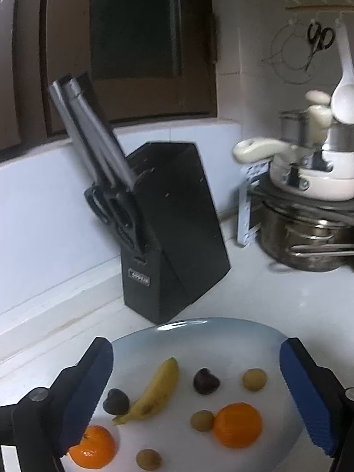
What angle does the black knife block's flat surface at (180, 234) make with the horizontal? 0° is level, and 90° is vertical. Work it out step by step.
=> Normal (right, down, forward): x=0.71, y=0.28, z=-0.65
Up: x=-0.06, y=-0.90, z=-0.43
Result: 89°
